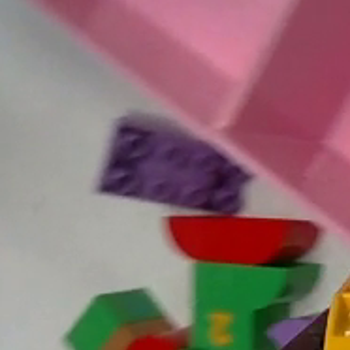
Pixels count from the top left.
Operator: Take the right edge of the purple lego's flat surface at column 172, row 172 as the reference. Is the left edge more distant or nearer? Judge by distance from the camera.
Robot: Nearer.
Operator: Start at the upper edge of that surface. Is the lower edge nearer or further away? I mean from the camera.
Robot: Further away.
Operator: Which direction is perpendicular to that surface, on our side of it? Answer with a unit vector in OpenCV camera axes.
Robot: [0.34, 0.24, -0.91]
